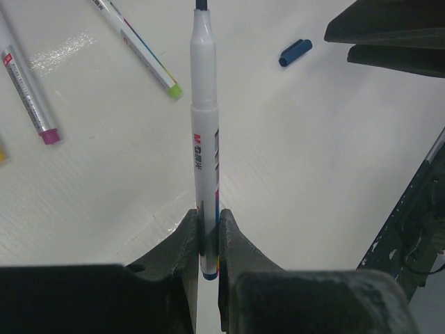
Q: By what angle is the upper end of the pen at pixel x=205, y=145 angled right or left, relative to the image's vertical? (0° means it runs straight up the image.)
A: left by 2°
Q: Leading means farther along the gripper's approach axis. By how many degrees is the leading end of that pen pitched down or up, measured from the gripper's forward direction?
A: up by 74°
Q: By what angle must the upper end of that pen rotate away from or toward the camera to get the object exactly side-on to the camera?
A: turn it away from the camera by 35°
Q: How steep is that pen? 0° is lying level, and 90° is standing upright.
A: 28°
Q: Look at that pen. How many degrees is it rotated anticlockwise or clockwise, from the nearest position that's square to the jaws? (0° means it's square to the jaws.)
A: 0°
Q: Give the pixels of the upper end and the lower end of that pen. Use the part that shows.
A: x=201, y=0 and x=210, y=280
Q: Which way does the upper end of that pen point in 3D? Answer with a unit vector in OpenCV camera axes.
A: (0.00, -0.85, -0.52)
